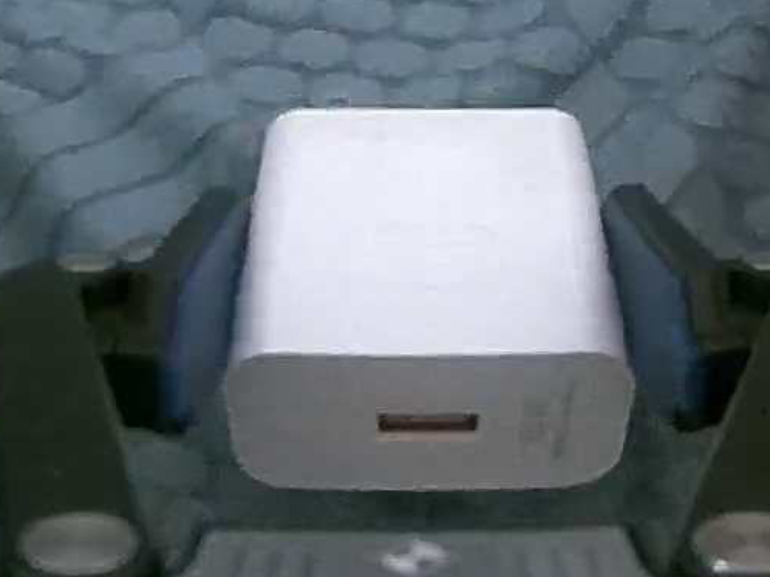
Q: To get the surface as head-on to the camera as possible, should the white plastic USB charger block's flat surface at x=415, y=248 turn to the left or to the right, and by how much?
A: Turn it 1° to the right.
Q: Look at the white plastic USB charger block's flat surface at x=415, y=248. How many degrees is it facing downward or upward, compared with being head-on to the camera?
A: 41° upward.
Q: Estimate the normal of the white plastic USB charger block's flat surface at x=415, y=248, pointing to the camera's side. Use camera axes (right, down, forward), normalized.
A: x=-0.02, y=-0.62, z=-0.78
